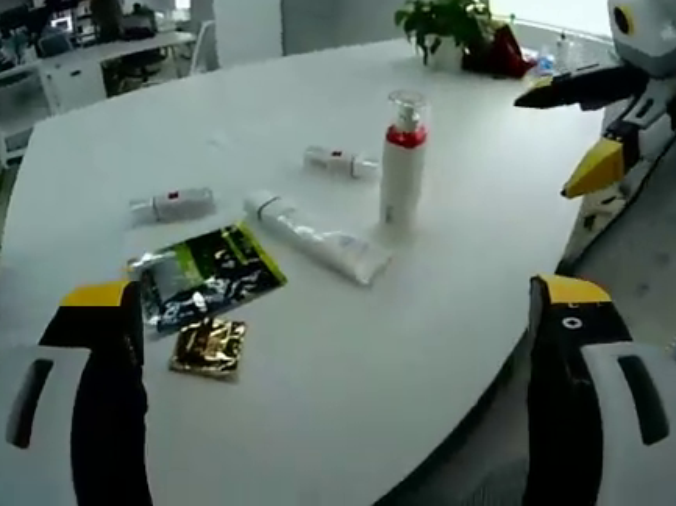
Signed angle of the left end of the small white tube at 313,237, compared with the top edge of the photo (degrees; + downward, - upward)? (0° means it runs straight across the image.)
-30

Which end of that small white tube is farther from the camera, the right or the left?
Left

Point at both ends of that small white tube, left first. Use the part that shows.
247,196 and 381,274

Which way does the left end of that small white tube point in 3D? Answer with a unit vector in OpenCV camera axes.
[-0.82, -0.47, 0.33]

